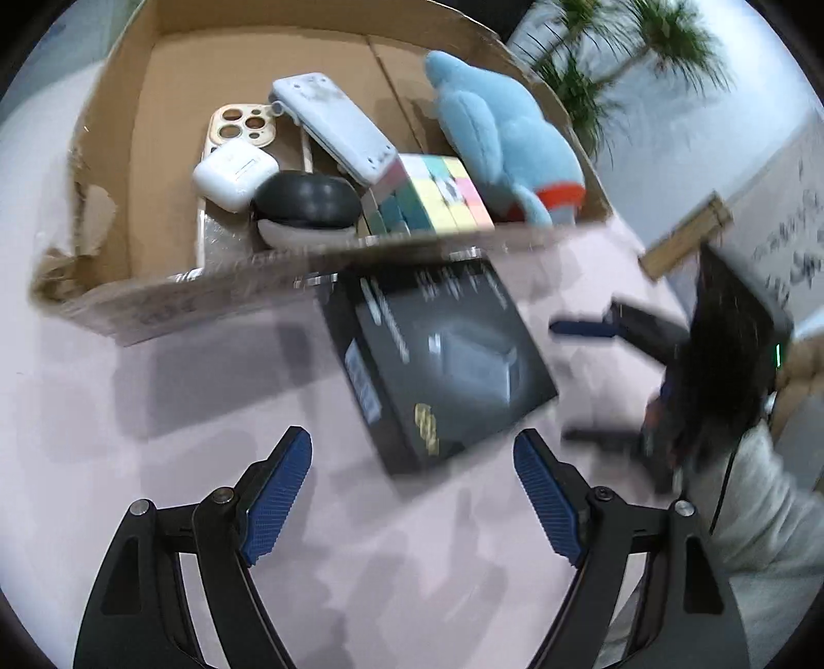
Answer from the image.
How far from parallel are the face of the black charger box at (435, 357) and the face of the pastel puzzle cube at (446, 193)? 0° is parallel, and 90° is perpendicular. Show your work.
Normal (right, down, forward): [0.37, -0.43, -0.82]
Other normal: [0.52, -0.23, -0.82]
Result: 15°
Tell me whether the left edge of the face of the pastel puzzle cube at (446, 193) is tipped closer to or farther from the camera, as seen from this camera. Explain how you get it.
Normal (right, down, forward): [0.52, -0.23, -0.82]
Result: Closer to the camera
